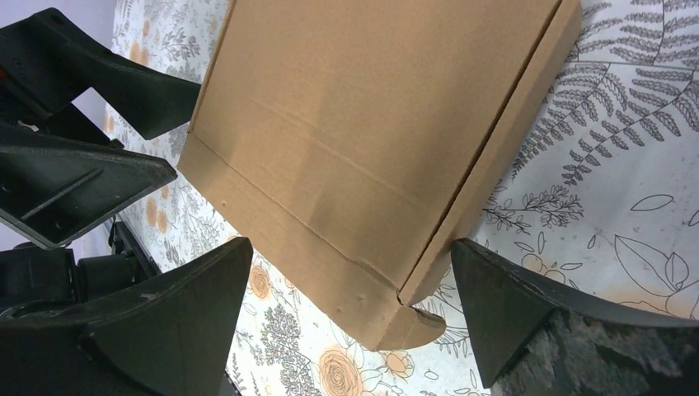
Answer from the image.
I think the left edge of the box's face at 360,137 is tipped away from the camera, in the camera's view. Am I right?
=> Yes
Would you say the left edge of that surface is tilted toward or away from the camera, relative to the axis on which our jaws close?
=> Away
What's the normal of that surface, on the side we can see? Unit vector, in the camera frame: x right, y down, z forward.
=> x=-0.60, y=-0.04, z=-0.80
